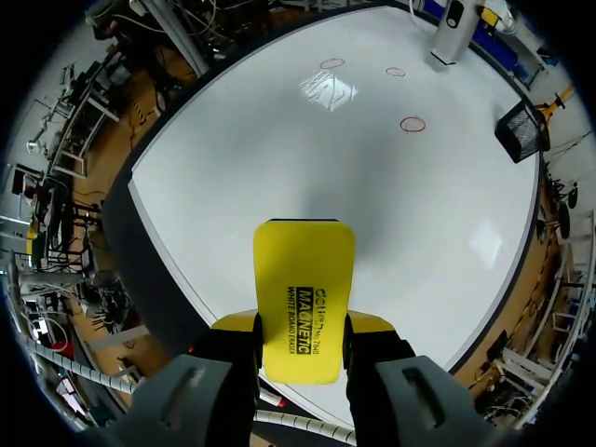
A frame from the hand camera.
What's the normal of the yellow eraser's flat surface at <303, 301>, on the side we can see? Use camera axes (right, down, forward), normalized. (-0.05, 0.03, -1.00)
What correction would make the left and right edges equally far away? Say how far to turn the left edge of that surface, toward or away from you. Turn it 2 degrees toward me
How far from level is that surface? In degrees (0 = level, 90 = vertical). 11 degrees
